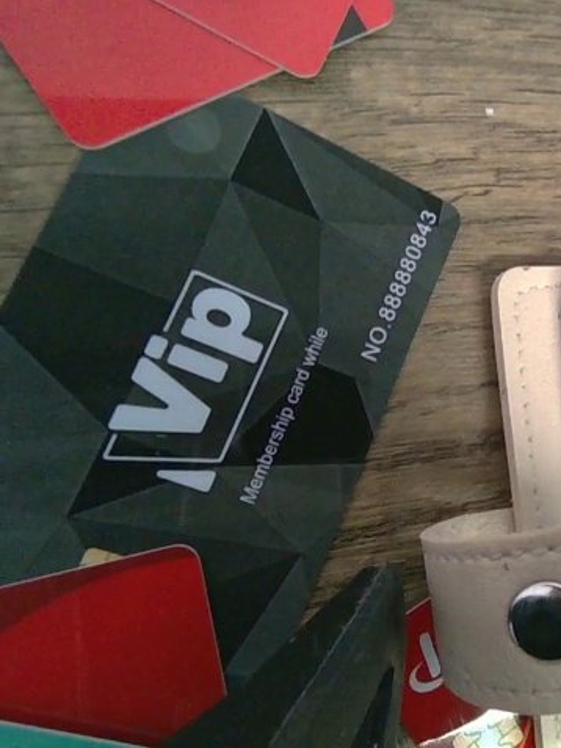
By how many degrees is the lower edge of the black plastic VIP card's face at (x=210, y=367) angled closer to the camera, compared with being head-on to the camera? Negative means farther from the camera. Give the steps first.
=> Normal (right, down, forward): (0.00, -0.04, -1.00)
Result: 3
